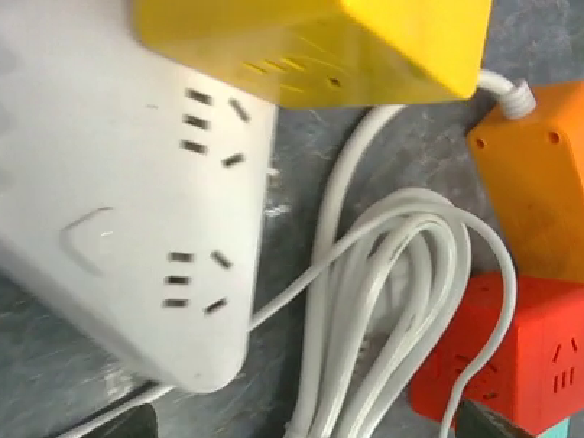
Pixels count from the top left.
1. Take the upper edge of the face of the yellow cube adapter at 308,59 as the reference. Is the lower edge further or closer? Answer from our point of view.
Further.
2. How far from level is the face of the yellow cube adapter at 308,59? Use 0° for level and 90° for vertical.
90 degrees.
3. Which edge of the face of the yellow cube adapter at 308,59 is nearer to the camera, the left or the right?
Right.
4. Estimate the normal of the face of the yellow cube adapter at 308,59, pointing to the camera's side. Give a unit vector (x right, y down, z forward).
x=-0.16, y=0.98, z=-0.08
